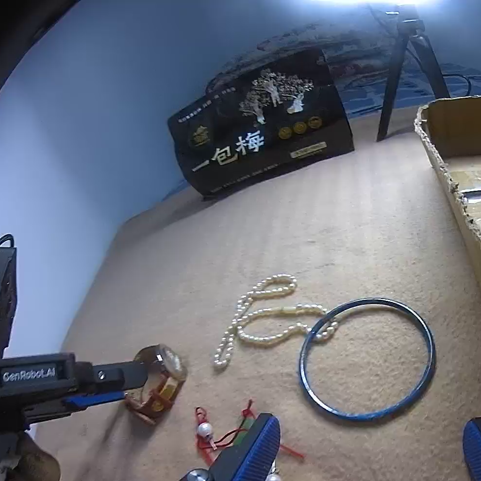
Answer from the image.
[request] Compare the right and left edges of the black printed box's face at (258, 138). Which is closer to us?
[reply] Right
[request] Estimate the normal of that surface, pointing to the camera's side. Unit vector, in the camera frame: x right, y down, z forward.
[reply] (-0.36, 0.29, -0.89)
